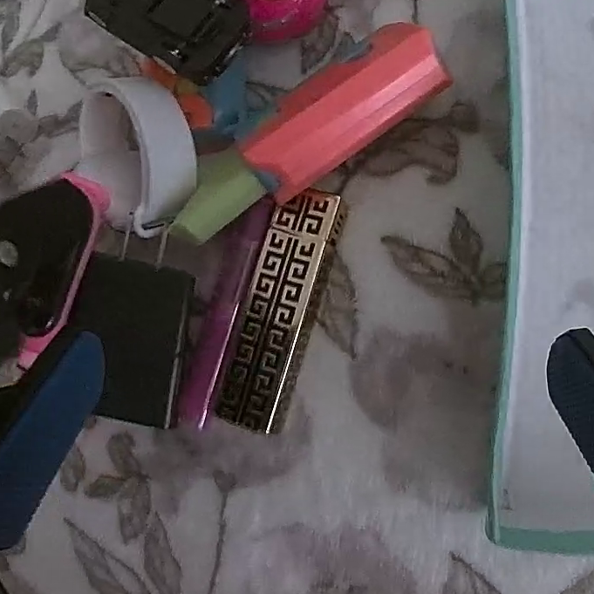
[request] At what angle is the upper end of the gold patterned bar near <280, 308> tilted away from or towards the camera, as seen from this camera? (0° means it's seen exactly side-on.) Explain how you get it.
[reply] Ends: upper <312, 188>; lower <247, 428>
Axis, lower to upper (right, down, forward): x=0.26, y=-0.97, z=0.03
Result: 0°.
